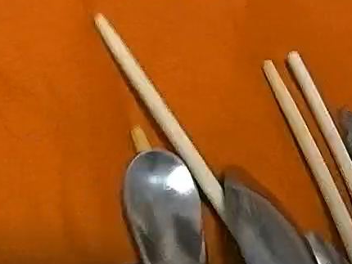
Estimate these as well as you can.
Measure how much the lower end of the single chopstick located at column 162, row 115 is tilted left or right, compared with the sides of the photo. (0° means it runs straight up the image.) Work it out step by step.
Ends: lower column 229, row 215; upper column 95, row 15
Result: right by 34 deg

